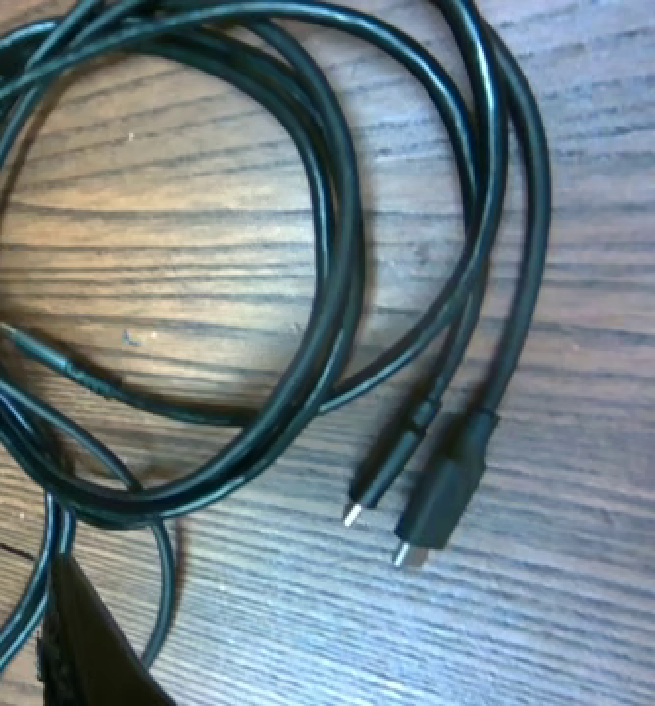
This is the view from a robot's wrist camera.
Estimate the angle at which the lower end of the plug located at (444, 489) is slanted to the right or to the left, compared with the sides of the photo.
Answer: 28° left
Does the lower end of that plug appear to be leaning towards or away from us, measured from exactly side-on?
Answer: Away
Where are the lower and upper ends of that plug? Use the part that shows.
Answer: (403, 568) and (486, 409)
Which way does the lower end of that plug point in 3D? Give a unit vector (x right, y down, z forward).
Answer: x=-0.35, y=0.91, z=0.21
